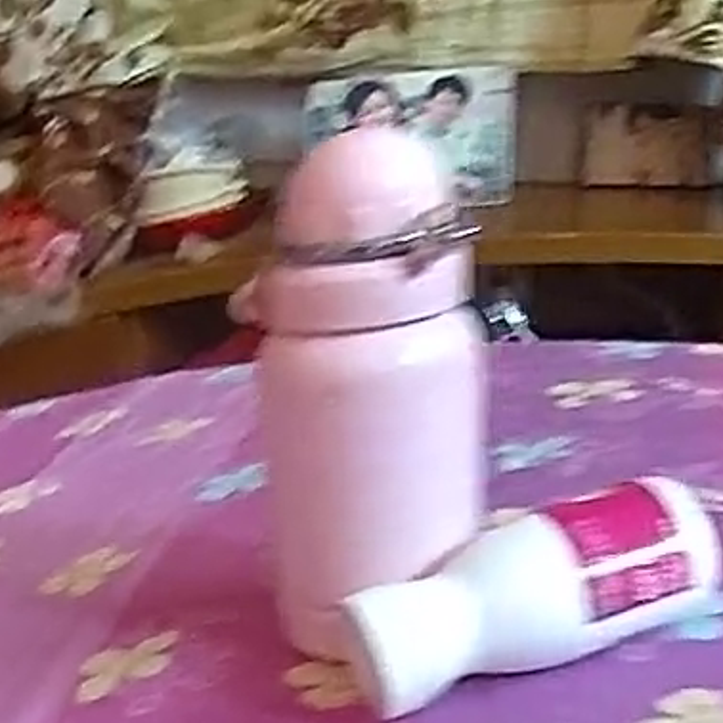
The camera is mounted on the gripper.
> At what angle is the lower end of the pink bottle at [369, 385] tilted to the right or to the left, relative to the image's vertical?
right by 2 degrees
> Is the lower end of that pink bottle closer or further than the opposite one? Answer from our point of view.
further
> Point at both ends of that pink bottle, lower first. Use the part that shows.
[384, 646] and [370, 127]
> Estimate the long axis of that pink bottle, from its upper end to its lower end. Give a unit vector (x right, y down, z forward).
x=0.08, y=0.99, z=0.15
